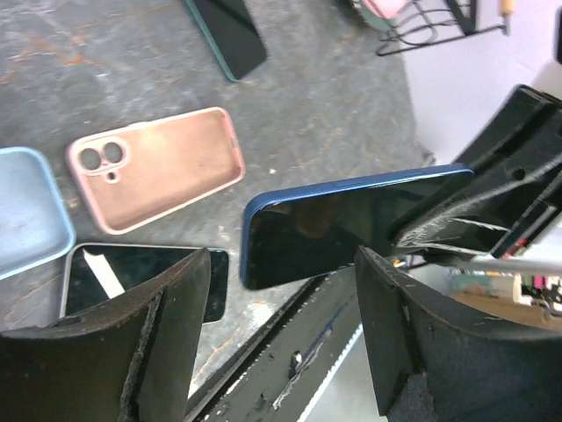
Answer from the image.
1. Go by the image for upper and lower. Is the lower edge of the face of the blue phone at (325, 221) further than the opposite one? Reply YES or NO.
YES
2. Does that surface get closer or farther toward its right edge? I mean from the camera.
Farther.
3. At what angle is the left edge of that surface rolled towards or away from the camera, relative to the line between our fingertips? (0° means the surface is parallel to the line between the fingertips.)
Towards the camera by 22°.
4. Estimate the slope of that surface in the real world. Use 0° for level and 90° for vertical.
44°.
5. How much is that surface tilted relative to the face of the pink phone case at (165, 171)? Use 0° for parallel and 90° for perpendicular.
43°.
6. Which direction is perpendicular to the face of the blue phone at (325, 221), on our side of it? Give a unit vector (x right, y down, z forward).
[0.37, 0.62, -0.69]
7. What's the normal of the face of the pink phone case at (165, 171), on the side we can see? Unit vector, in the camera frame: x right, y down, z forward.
[0.73, -0.03, -0.68]
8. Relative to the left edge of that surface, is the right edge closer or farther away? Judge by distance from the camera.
Farther away.
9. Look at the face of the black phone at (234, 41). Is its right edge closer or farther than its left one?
Farther.
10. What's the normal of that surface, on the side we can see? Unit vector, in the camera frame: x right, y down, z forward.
[0.73, -0.02, -0.68]
